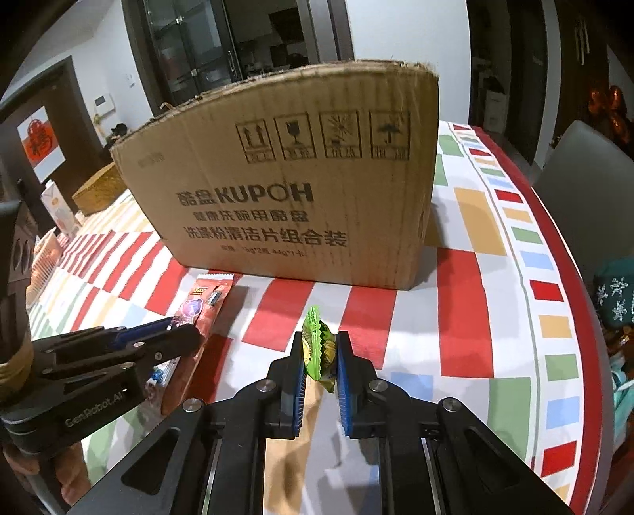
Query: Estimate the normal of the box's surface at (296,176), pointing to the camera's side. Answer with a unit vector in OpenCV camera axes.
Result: [-0.25, 0.75, -0.62]
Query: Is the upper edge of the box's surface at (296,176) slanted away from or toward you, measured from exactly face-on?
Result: toward me
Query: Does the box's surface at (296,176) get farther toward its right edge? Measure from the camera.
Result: nope
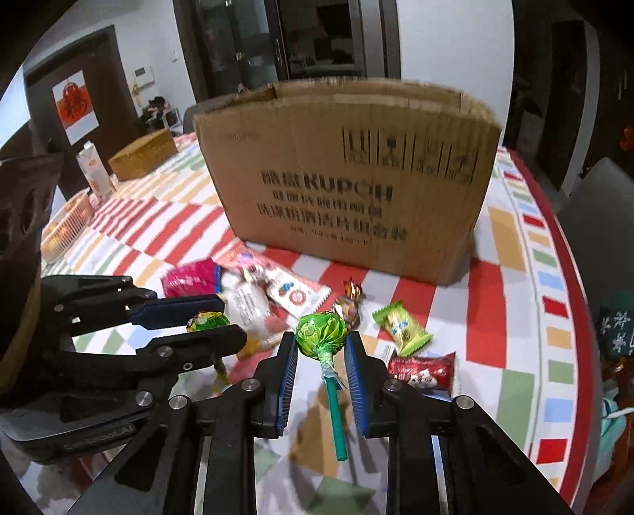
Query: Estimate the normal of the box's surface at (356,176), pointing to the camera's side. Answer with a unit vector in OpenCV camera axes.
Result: [-0.39, 0.72, -0.58]
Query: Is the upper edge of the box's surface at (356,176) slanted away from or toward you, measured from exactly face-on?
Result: toward me
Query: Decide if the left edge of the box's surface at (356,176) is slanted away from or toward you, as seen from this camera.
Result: away from me
